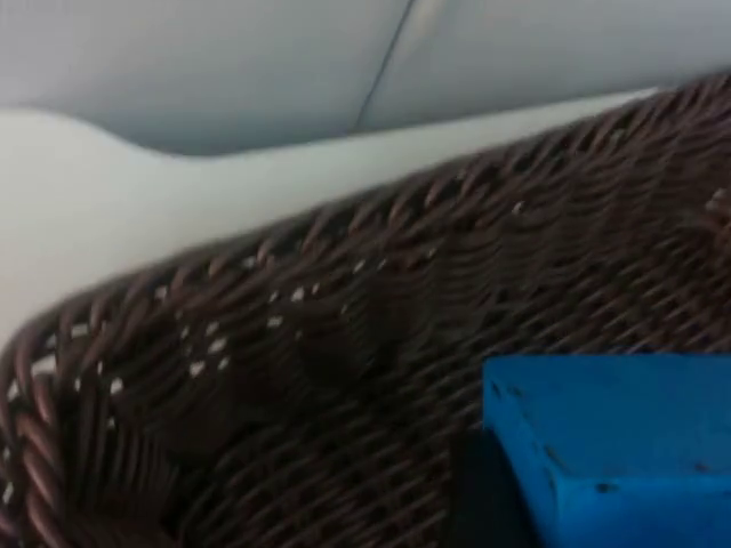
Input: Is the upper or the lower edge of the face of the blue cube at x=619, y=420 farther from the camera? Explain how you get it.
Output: Normal (right, down, forward): x=-0.06, y=-0.97, z=-0.24
Result: Upper
